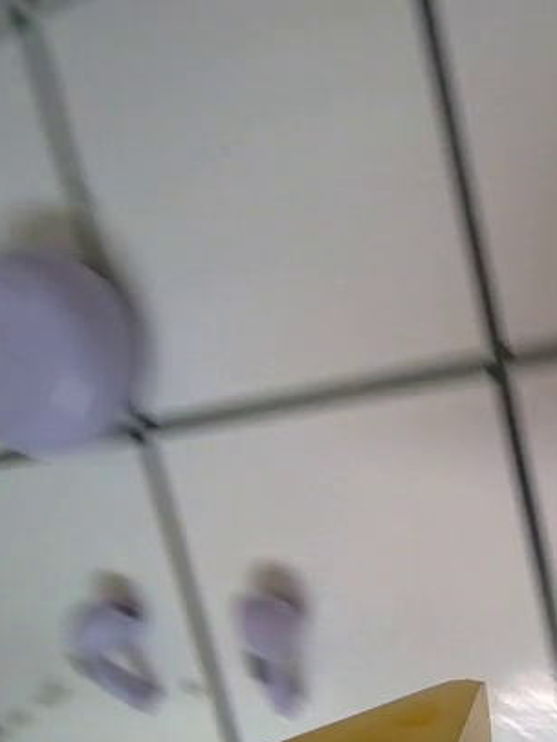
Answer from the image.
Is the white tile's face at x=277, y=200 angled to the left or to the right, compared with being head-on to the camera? To the left
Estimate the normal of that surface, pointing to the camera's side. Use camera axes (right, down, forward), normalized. [-0.65, 0.12, -0.75]
